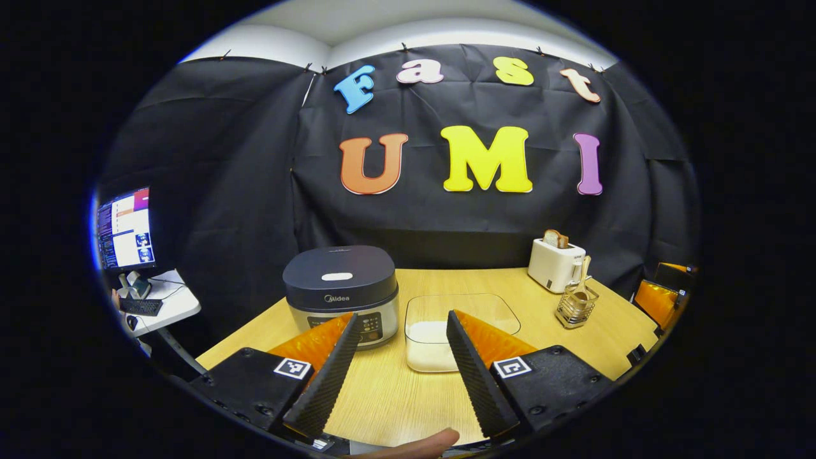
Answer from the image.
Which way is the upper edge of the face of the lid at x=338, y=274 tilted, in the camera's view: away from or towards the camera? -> Away.
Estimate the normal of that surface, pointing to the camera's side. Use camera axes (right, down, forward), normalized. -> x=-0.01, y=-0.97, z=-0.23
